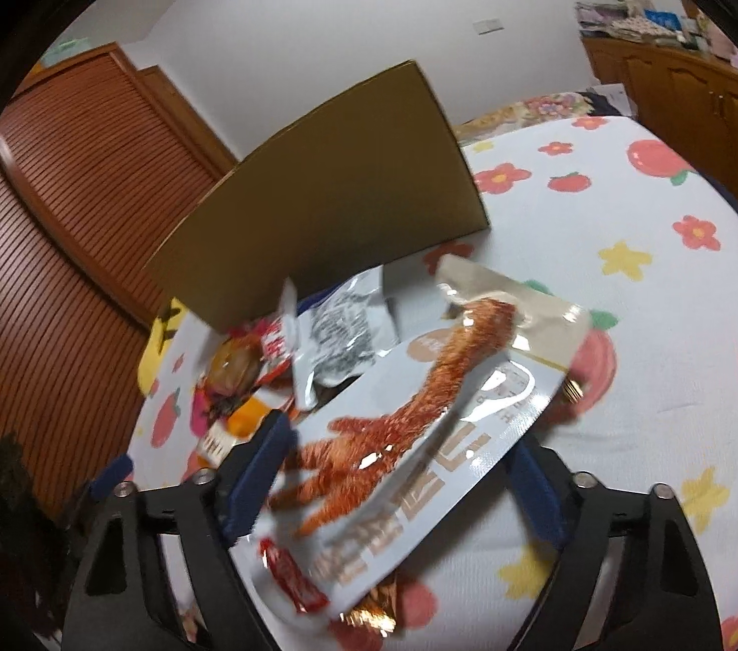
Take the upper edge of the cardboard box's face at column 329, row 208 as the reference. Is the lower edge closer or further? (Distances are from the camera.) further
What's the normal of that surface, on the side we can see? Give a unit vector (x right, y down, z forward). x=-0.07, y=0.80, z=-0.60
